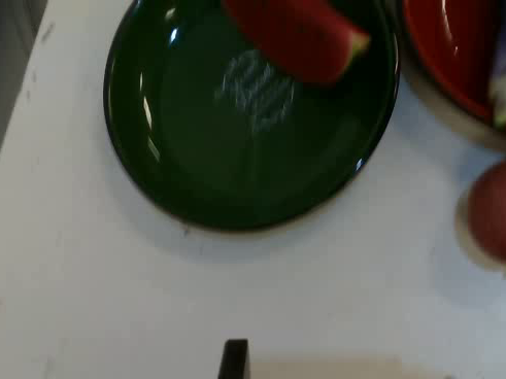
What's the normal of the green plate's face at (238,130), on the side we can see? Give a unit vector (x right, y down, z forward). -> (-0.27, -0.21, -0.94)
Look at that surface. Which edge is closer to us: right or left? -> The right edge.
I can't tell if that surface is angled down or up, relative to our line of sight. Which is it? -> Up.
